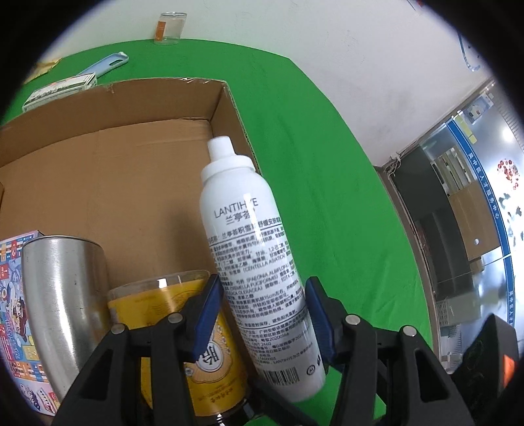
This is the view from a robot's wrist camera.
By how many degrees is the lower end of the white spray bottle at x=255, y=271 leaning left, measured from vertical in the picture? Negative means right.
-18
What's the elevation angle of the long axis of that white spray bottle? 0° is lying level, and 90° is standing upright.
5 degrees
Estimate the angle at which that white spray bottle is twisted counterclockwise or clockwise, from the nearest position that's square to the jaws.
counterclockwise by 20 degrees
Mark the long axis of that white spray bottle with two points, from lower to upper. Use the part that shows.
x=302, y=401 and x=215, y=137
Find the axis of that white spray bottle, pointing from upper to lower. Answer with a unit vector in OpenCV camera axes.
[0.31, 0.92, -0.23]
